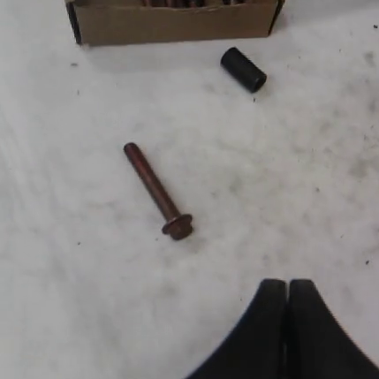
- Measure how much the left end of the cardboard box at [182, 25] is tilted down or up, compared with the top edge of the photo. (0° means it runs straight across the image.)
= 1° down
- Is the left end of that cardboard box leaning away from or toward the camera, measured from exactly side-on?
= toward
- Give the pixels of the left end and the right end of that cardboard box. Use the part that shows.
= [70, 27] and [284, 23]
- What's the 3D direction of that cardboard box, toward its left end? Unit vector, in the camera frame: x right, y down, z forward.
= x=-0.98, y=0.15, z=-0.14
